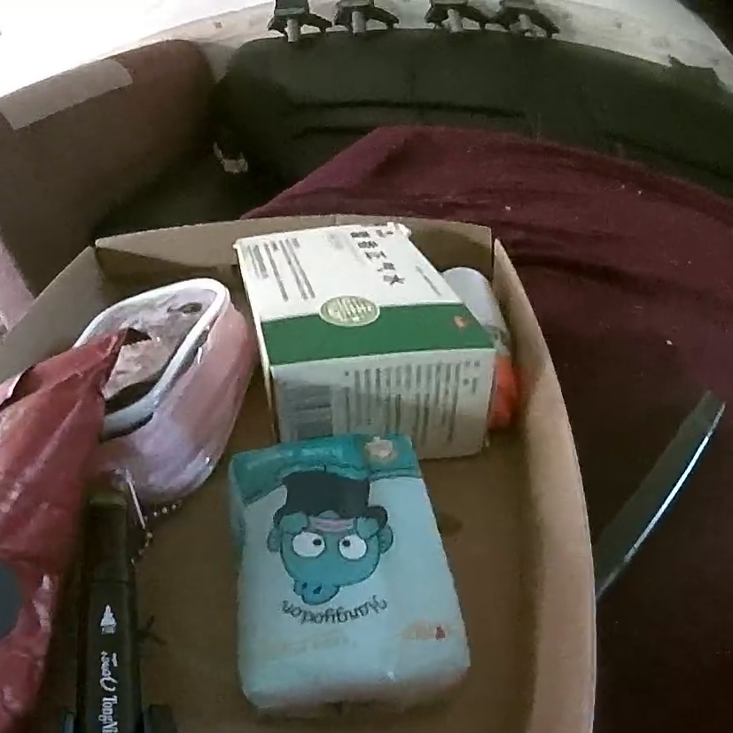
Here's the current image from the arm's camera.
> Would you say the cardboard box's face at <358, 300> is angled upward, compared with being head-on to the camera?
Yes
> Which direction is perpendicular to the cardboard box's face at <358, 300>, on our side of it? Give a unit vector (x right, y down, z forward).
(-0.01, -0.81, -0.59)
